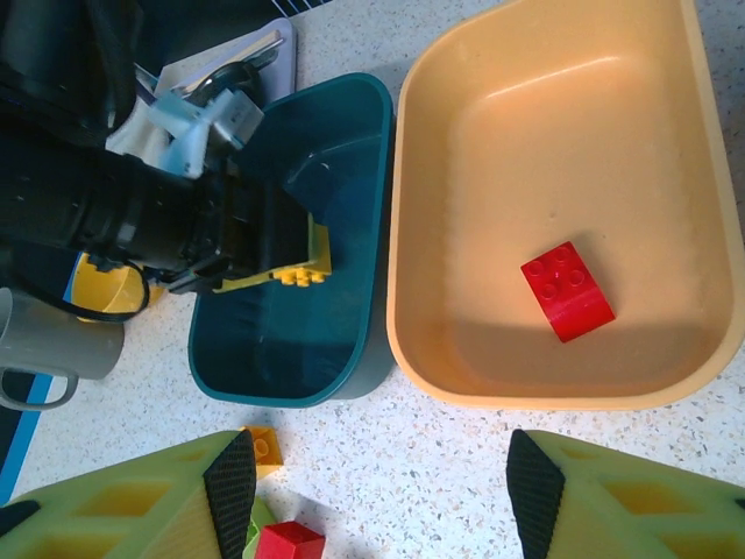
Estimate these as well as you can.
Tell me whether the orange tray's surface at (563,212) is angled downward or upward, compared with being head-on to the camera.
Up.
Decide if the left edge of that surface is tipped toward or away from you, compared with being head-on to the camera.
Away.
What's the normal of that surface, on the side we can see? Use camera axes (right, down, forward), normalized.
[-0.53, -0.30, -0.80]
